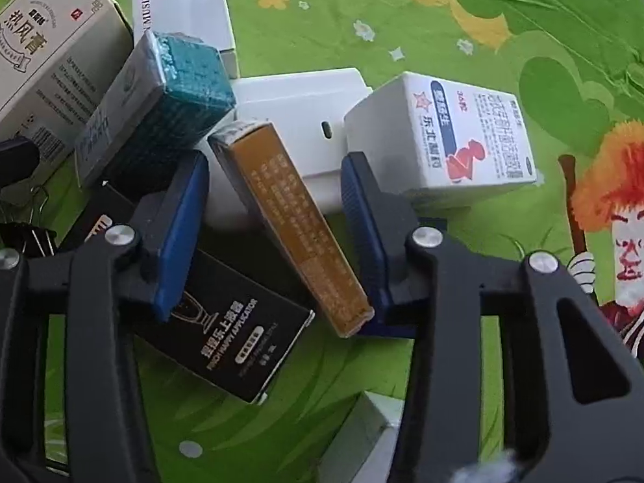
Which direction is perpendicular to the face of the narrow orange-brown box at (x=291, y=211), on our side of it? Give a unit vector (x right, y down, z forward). [0.41, 0.33, -0.85]
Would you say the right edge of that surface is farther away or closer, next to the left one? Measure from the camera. farther away
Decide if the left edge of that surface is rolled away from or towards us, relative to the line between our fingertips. towards us
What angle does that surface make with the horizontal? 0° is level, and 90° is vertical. 30°
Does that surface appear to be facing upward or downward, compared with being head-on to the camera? downward
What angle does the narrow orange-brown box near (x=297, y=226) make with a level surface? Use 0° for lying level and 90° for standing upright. 29°
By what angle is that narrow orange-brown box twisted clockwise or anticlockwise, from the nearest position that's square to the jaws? 29° anticlockwise
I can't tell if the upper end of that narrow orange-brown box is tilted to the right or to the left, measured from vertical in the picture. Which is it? to the left
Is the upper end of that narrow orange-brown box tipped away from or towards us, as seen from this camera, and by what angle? 28° towards us
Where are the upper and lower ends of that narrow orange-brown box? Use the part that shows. (x=234, y=120) and (x=363, y=328)
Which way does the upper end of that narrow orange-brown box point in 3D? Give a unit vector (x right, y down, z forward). [-0.44, -0.75, -0.49]
